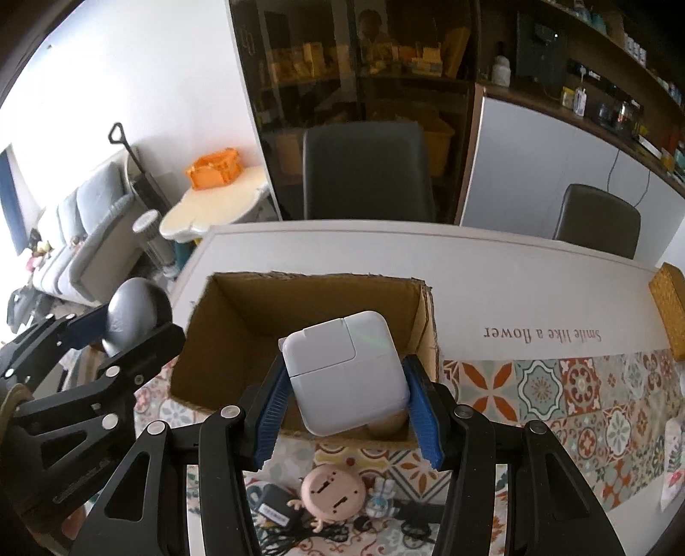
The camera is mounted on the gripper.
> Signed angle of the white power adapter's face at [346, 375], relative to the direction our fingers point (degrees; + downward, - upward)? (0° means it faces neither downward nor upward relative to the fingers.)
-32
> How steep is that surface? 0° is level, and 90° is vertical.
20°.
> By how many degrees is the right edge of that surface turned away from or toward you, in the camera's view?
0°.
